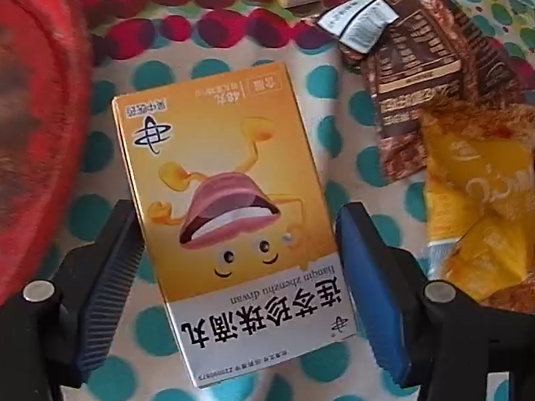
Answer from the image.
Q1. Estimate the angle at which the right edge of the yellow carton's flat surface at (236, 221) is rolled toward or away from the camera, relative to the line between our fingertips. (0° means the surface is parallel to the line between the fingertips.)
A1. 6 degrees away

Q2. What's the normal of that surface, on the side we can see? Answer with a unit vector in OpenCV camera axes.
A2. [0.18, -0.02, -0.98]

